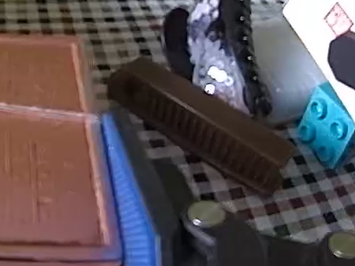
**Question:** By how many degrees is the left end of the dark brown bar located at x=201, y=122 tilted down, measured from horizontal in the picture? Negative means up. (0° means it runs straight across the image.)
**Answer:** -32

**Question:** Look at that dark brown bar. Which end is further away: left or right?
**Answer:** The left end

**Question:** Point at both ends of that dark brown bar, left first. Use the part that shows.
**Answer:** x=115, y=68 and x=286, y=176

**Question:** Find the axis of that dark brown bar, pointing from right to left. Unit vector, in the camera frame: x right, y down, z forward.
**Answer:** [-0.79, -0.52, 0.31]

